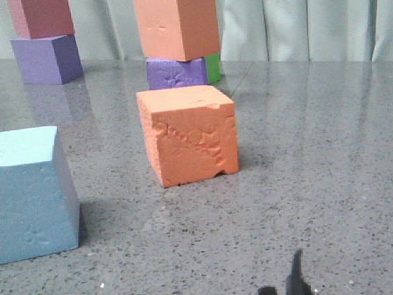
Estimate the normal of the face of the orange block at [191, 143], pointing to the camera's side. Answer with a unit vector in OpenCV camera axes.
[0.28, 0.33, -0.90]
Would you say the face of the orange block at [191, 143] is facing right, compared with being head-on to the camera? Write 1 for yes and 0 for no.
1
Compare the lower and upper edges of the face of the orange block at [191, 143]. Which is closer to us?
upper
